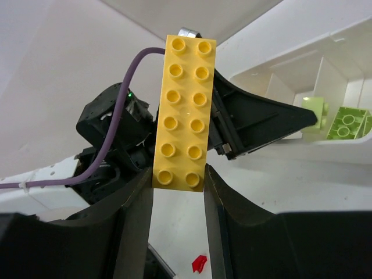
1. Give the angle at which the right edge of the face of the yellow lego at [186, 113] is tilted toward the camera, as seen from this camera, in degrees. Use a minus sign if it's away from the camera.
2
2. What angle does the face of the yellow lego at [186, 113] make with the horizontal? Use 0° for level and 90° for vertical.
63°
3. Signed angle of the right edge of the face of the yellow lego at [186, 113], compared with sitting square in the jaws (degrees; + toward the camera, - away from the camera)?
2
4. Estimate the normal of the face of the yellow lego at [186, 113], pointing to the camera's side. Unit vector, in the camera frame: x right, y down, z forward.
[-0.04, -0.03, -1.00]
